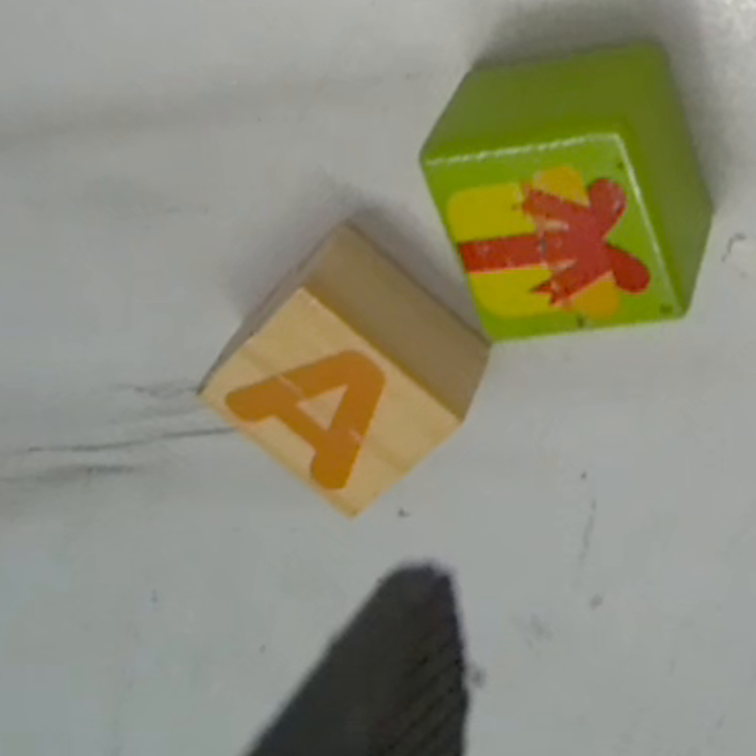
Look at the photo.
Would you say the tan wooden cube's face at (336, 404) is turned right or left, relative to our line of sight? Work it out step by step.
Normal (right, down, forward): [-0.36, 0.65, -0.67]
Result: Left.
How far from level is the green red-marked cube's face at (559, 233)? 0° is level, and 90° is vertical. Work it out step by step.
Normal (right, down, forward): [-0.36, 0.65, -0.67]
Up: [-0.36, 0.66, -0.66]
Result: 1°.
